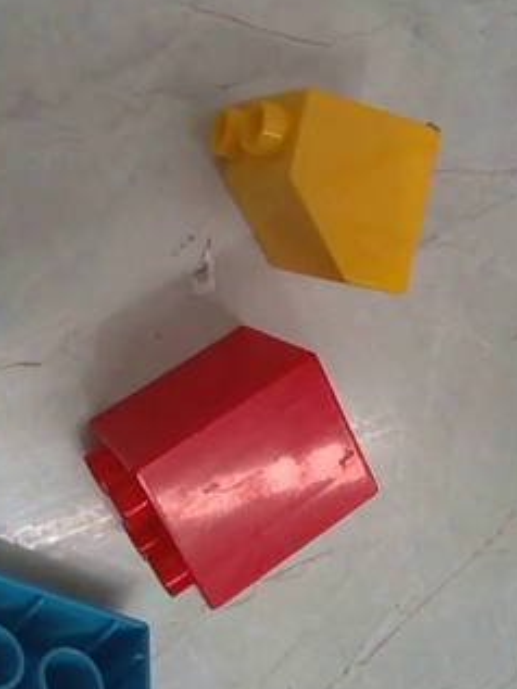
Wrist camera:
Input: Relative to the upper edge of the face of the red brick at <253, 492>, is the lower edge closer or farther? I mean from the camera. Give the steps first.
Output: Normal (right, down, forward): x=0.41, y=0.18, z=-0.90
Result: farther
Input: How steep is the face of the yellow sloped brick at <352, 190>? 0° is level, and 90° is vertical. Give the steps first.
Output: Normal (right, down, forward): x=0.39, y=0.18, z=-0.90
Up: x=0.42, y=0.18, z=-0.89
Result: 1 deg
